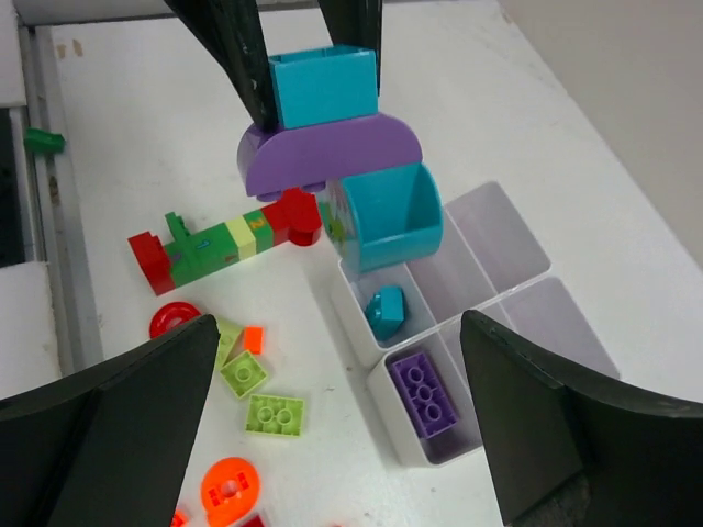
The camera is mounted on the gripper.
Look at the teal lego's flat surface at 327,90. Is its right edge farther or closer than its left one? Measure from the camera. farther
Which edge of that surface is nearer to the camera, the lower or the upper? upper
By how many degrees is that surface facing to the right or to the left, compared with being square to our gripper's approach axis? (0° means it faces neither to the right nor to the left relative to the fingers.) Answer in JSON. {"direction": "right", "degrees": 18}
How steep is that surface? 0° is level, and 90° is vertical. 57°
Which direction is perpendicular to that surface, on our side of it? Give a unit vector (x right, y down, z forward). (0.29, 0.50, -0.82)
